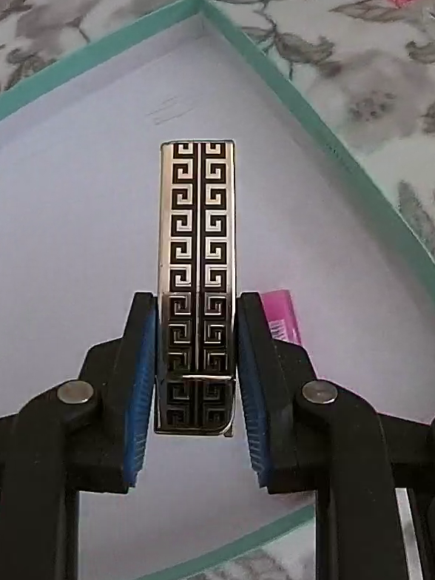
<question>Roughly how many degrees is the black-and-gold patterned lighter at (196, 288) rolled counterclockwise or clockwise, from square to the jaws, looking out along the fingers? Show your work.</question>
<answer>Ends: upper (199, 140); lower (193, 435)
Axis, lower to upper (right, down, forward): (0.01, -1.00, 0.09)
Fingers: (-0.06, -0.47, 0.88)
Result: clockwise by 1°</answer>
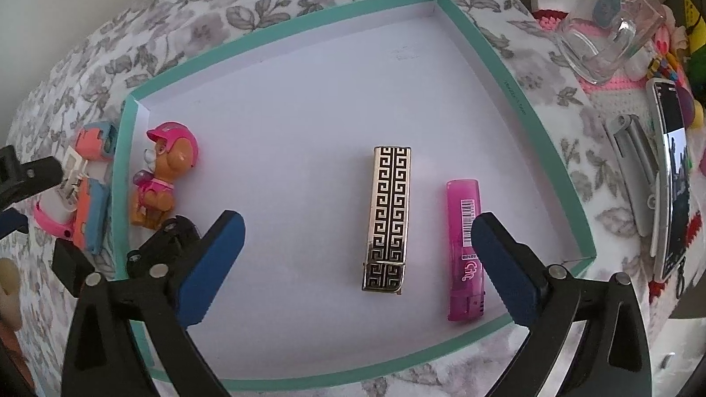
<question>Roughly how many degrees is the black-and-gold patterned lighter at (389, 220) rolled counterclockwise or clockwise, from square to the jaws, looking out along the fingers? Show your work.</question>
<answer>Ends: upper (392, 146); lower (383, 293)
Axis, lower to upper (right, down, forward): (0.09, -0.97, 0.22)
Fingers: (0.01, -0.48, 0.88)
Result: clockwise by 7°</answer>
